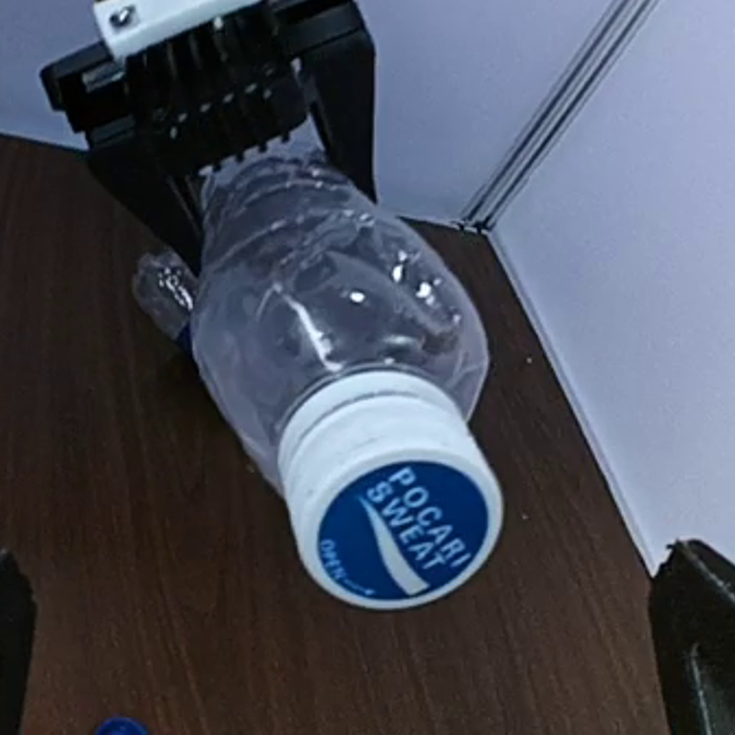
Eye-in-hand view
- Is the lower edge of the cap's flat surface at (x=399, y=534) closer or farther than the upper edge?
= farther
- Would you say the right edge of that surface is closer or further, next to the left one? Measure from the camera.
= further
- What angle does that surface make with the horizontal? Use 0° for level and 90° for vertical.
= 62 degrees
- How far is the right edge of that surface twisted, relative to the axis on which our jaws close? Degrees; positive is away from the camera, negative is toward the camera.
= 8
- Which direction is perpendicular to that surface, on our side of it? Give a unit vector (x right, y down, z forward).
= [0.17, 0.38, -0.91]
